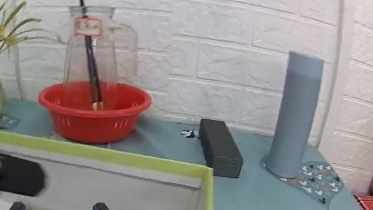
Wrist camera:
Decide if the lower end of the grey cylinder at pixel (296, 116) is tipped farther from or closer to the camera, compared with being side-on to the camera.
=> farther
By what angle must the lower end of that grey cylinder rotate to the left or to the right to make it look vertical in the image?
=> turn it right by 12°
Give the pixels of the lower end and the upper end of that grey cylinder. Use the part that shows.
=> (280, 177) and (306, 55)
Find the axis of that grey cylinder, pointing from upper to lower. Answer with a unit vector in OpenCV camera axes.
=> [-0.12, 0.96, 0.26]
